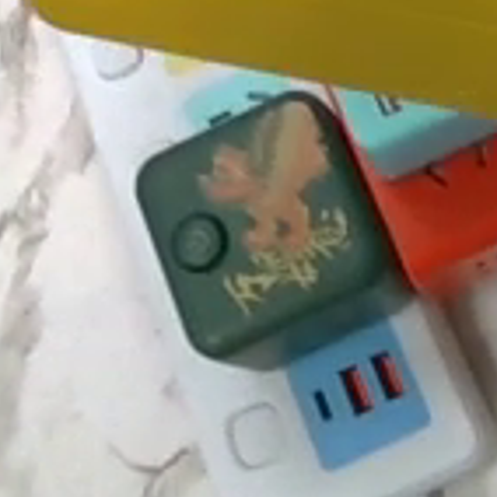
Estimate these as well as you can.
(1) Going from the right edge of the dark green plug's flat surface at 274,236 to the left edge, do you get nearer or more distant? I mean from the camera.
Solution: More distant
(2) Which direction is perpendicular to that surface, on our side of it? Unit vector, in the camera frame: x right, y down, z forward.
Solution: x=-0.27, y=-0.11, z=-0.96
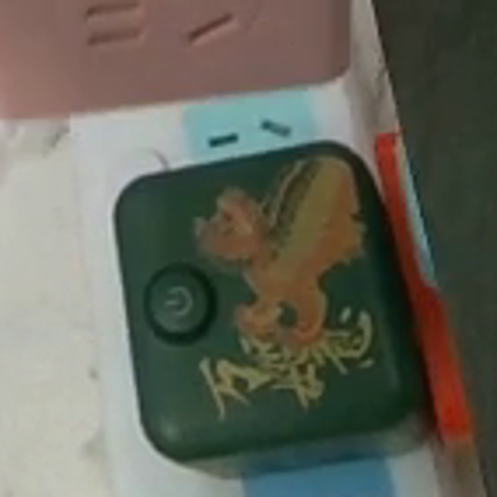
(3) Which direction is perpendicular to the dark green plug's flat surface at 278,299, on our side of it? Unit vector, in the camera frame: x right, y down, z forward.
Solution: x=-0.18, y=-0.17, z=-0.97
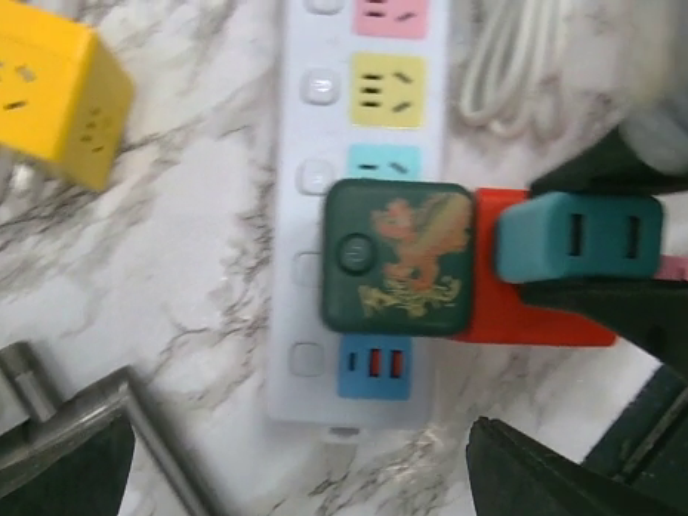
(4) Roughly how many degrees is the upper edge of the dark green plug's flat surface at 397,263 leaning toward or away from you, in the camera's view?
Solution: 6° away
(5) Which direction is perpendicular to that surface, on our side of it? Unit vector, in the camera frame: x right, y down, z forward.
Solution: x=0.02, y=-0.12, z=-0.99
